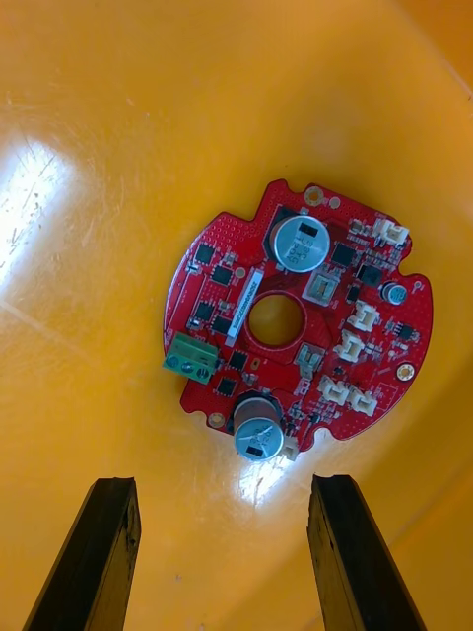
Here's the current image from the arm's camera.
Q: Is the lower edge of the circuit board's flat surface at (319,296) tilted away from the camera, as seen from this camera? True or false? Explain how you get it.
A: Normal (right, down, forward): (0.01, 0.23, -0.97)
Result: true
